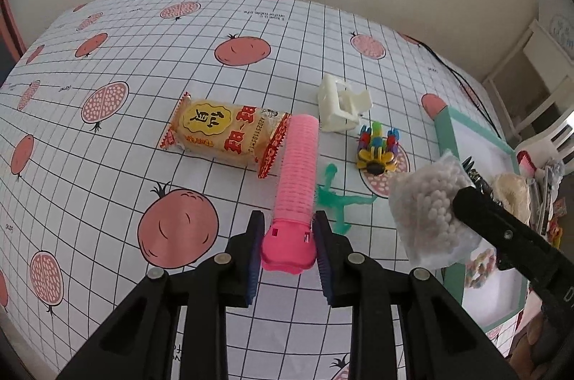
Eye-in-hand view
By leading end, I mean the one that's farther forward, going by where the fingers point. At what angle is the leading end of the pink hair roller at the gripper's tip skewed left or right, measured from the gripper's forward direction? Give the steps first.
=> Ends: upper (305, 114); lower (285, 273)
Axis, lower to upper (right, down, forward): [0.13, -0.86, 0.50]
Fingers: [-0.02, -0.39, 0.92]
Result: 10 degrees right
